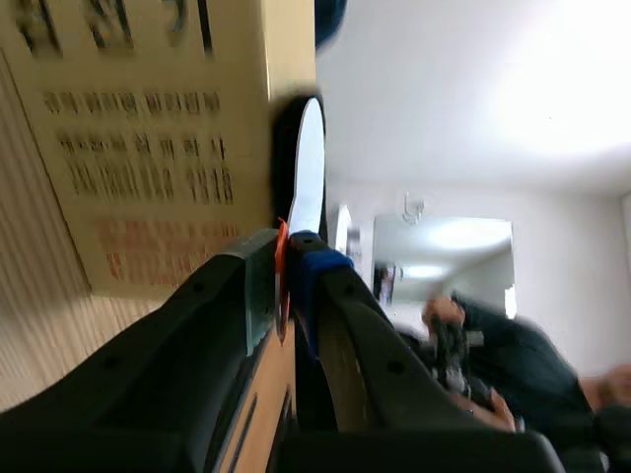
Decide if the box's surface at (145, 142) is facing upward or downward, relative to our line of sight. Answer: downward
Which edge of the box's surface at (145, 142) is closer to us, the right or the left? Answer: the right edge
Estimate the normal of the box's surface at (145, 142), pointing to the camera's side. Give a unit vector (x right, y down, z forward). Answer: (-0.18, 0.49, -0.85)
